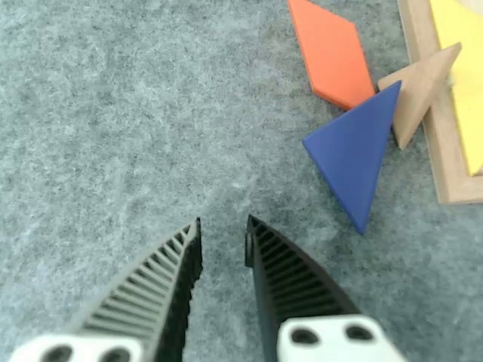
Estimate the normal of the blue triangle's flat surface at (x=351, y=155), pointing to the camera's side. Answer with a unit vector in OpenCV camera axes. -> x=-0.18, y=-0.06, z=-0.98
